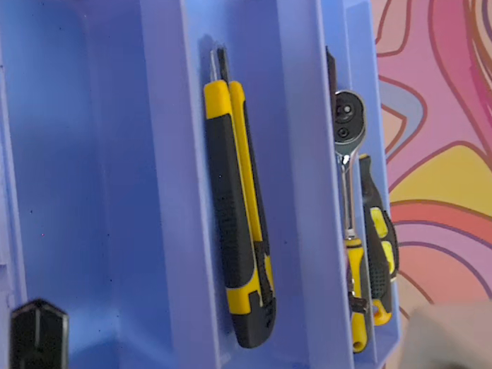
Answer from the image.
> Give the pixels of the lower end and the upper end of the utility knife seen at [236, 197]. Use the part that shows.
[257, 348] and [216, 48]
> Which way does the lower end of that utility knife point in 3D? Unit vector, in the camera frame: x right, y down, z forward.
x=0.14, y=0.99, z=0.03
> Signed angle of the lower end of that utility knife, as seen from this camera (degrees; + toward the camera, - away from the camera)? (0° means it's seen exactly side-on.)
-3
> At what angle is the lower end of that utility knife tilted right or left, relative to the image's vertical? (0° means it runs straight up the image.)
right by 8°
